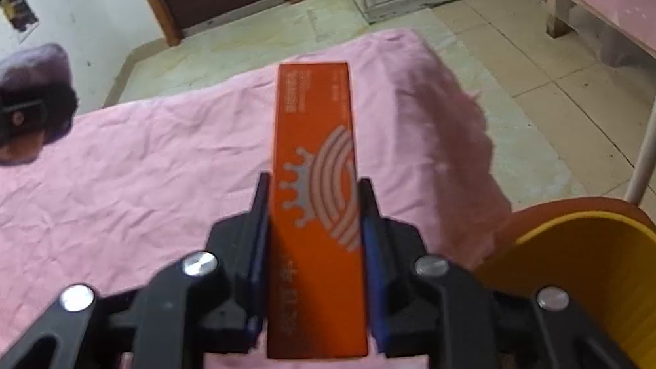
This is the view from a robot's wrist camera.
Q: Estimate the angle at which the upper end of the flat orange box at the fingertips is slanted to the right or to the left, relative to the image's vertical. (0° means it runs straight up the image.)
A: 2° left
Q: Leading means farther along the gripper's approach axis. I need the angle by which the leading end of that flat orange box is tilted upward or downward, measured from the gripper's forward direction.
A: 40° up
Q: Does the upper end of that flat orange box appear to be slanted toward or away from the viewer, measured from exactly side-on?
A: Away
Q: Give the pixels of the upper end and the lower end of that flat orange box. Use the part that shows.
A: <310, 61> and <322, 360>
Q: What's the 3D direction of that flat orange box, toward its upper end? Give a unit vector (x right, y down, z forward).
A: [-0.05, -0.92, 0.39]
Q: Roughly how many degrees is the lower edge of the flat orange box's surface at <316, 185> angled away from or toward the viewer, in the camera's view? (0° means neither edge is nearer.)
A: 23° toward
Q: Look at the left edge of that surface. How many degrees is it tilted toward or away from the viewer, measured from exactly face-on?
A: 1° toward
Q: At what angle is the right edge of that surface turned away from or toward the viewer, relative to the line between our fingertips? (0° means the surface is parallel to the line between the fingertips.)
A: 1° away
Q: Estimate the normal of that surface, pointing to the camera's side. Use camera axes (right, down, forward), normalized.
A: [0.05, -0.40, -0.92]
